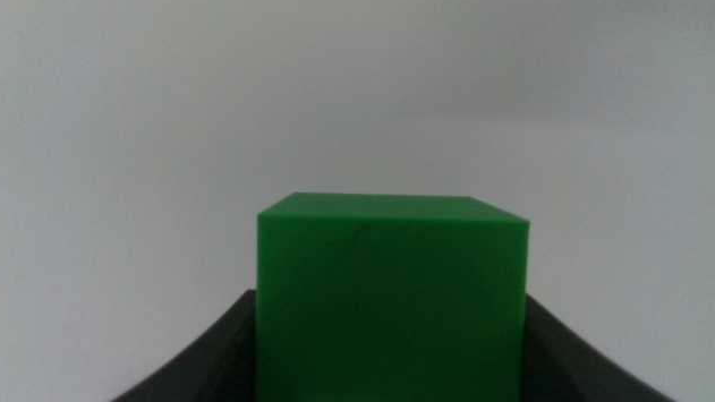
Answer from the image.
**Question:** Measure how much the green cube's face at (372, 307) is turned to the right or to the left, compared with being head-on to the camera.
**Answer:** right by 4 degrees

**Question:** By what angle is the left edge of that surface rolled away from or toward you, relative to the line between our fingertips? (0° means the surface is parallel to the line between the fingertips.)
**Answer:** toward by 2 degrees

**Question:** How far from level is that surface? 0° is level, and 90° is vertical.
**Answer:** 5 degrees

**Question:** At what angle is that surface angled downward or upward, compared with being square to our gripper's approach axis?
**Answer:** up by 17 degrees

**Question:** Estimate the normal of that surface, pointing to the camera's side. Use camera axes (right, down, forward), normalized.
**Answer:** [0.03, 0.06, -1.00]

